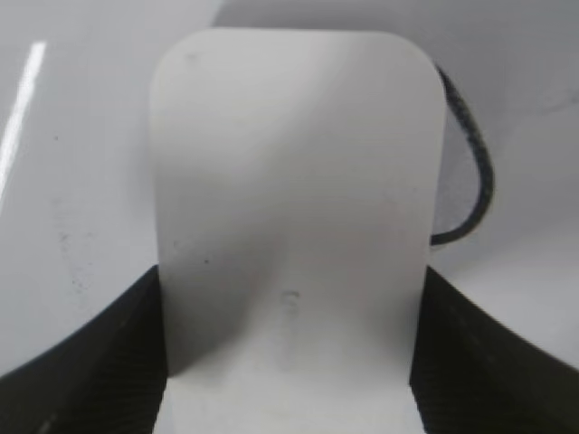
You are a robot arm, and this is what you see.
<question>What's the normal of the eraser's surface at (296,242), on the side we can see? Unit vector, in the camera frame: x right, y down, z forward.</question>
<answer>[-0.03, 0.27, -0.96]</answer>
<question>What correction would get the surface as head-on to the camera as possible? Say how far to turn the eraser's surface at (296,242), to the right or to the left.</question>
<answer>turn it right by 1°</answer>
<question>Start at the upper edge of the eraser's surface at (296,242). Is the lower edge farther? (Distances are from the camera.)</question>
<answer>yes</answer>
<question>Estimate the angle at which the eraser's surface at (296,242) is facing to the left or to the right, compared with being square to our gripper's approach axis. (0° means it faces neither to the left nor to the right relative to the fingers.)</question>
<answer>left by 3°</answer>
